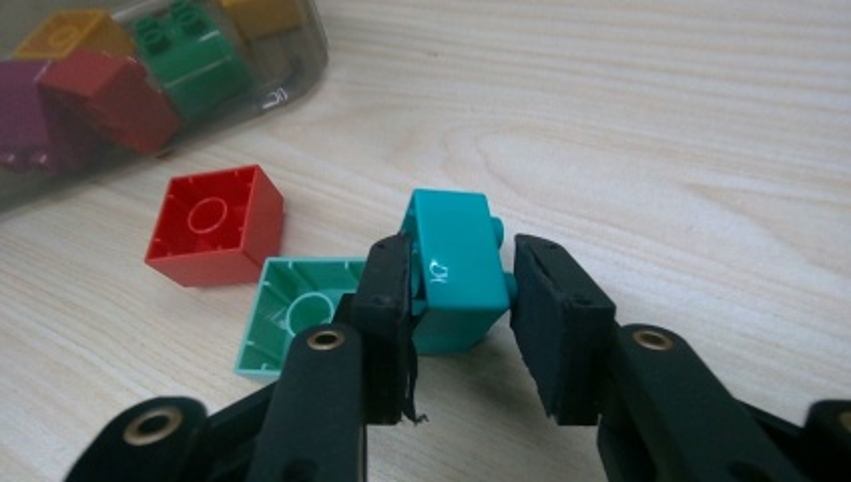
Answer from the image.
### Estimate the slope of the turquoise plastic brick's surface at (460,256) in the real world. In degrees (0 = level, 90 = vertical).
20°

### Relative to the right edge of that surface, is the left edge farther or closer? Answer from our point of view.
Closer

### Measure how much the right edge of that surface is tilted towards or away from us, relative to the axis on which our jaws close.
Away from us by 9°

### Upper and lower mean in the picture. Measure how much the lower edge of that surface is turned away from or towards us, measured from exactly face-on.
Towards us by 33°

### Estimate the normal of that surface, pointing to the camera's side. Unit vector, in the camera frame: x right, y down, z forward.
[0.16, -0.56, -0.81]

